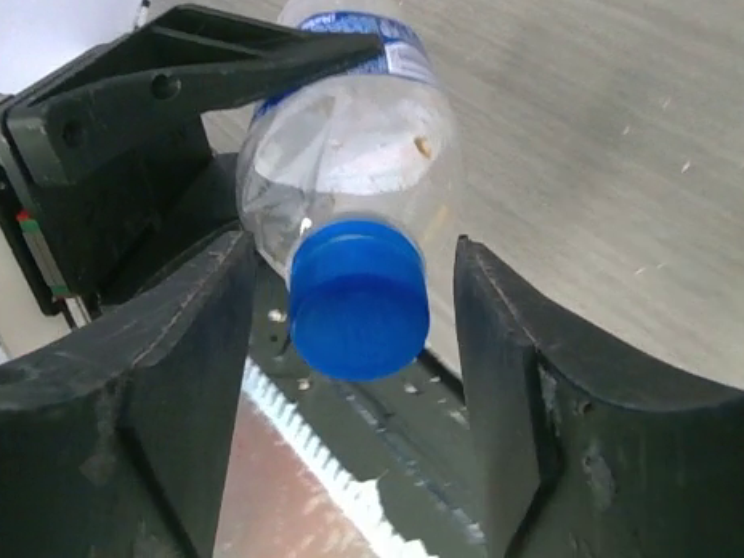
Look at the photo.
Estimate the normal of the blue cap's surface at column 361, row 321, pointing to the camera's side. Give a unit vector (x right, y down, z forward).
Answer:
x=-0.08, y=0.50, z=-0.86
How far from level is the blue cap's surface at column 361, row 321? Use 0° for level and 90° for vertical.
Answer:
43 degrees
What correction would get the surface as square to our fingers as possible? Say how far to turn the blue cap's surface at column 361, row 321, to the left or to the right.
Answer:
Turn it to the right by 6 degrees
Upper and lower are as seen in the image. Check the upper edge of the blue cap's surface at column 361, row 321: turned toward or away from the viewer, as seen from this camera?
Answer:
Toward the viewer
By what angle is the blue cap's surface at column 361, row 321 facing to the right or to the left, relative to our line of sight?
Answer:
To the left by 6 degrees
